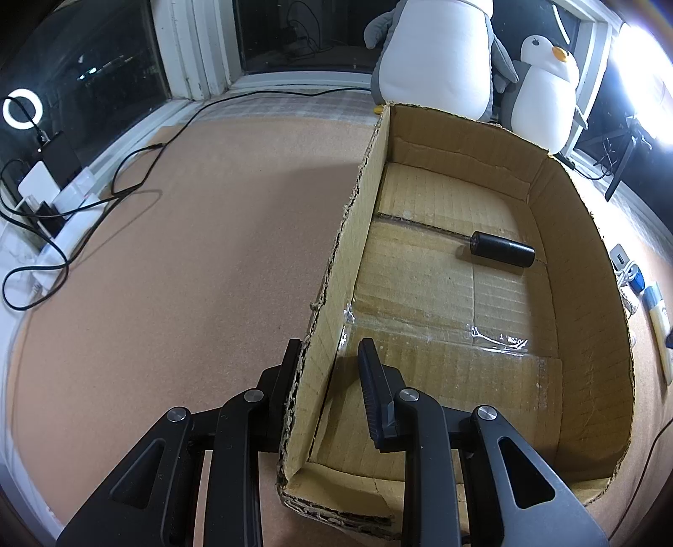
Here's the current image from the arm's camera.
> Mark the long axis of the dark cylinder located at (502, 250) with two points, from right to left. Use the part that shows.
(534, 260) and (470, 240)
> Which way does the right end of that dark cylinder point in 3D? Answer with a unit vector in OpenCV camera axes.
x=0.97, y=0.21, z=-0.15
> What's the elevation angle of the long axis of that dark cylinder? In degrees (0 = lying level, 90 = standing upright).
2°
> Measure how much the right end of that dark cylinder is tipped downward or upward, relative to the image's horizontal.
downward by 17°
